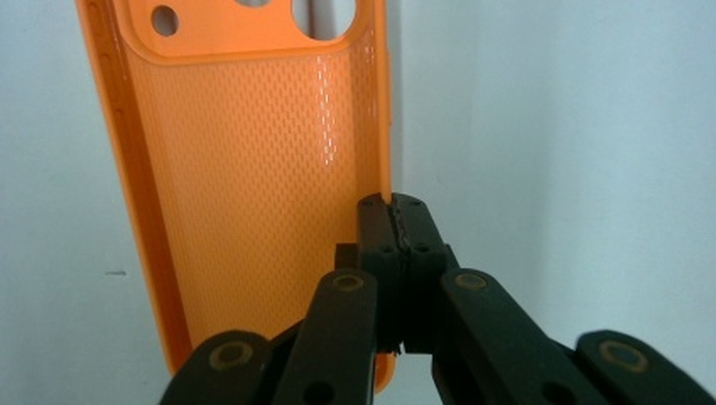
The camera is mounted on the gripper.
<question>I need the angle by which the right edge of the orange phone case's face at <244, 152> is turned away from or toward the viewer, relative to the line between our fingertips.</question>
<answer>Away by 3°.</answer>
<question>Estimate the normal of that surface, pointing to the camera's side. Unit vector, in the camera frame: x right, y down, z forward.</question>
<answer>x=0.06, y=0.25, z=-0.97</answer>
